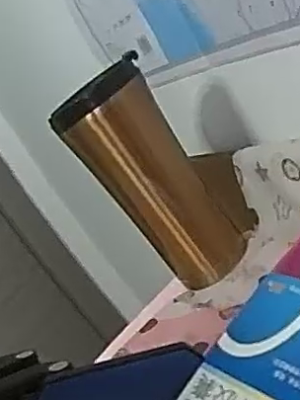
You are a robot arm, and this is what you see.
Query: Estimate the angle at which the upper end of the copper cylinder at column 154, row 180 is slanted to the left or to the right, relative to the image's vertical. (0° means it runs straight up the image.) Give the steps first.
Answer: Ends: upper column 87, row 83; lower column 225, row 275
Result: Left by 36°.
